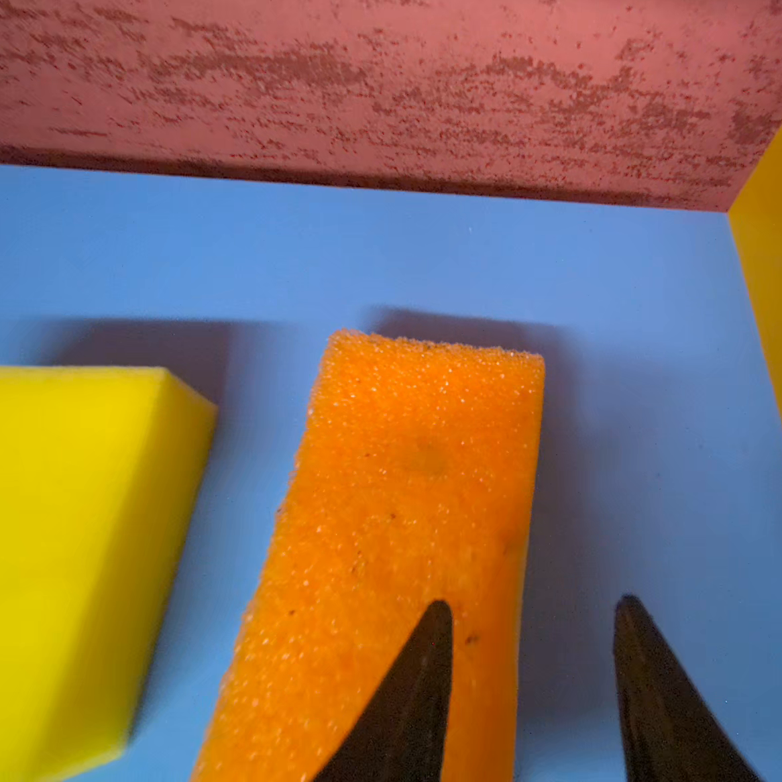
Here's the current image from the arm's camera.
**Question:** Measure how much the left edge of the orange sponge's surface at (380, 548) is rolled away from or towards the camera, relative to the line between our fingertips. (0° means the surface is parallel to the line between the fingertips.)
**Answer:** 4° towards

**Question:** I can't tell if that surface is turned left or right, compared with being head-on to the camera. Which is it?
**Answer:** left

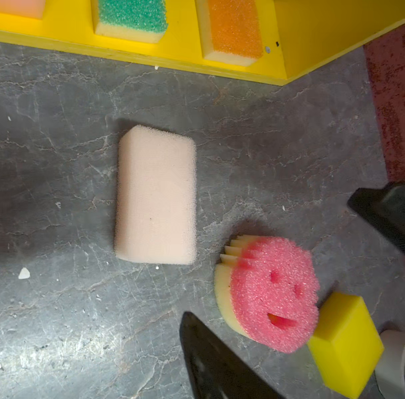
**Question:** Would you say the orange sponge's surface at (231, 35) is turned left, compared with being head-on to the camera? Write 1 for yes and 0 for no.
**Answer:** 0

